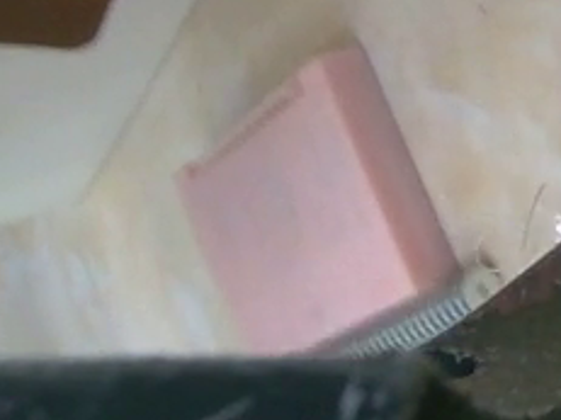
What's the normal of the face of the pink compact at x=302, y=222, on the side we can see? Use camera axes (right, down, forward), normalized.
x=-0.82, y=0.29, z=-0.50
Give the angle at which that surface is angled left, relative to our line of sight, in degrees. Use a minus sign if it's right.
57
